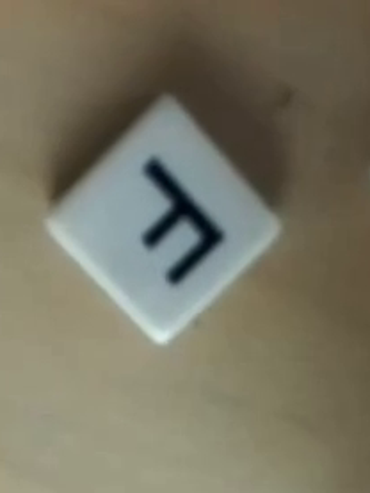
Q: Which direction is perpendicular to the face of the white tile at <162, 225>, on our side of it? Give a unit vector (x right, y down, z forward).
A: x=0.06, y=0.13, z=-0.99
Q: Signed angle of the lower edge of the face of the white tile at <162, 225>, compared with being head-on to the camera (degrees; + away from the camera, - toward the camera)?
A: 7
